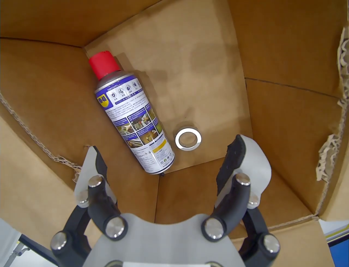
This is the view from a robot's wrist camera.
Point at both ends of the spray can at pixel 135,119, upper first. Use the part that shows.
96,53 and 166,172
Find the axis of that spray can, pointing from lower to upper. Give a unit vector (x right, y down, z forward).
x=-0.39, y=-0.83, z=-0.41
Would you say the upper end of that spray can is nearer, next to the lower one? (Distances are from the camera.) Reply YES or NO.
YES
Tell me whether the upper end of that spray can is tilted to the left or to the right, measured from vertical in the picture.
To the left.
